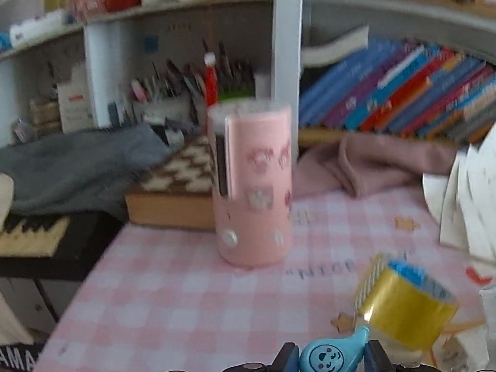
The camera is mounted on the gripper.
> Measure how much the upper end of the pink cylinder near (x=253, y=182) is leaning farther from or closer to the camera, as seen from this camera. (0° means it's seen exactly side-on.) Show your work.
Ends: upper (x=253, y=98); lower (x=256, y=266)
Axis, lower to upper (right, down, forward): (-0.04, -0.91, -0.42)
Result: closer to the camera by 26 degrees
